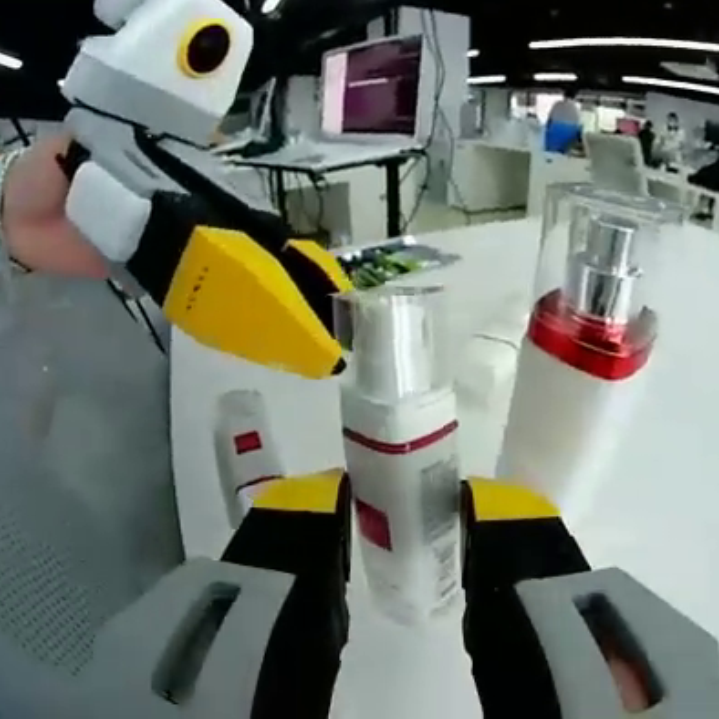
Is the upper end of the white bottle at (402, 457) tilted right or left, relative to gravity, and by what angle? 5 degrees left
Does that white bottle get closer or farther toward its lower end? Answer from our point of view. farther
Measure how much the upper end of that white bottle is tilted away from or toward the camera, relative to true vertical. 22 degrees away from the camera
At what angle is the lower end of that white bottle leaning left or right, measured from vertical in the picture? 6 degrees right
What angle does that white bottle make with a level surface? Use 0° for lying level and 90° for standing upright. 68 degrees
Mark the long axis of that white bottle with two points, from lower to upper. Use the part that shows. (420, 623) and (387, 288)
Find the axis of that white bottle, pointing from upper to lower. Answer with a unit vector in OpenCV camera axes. x=0.10, y=0.97, z=0.22
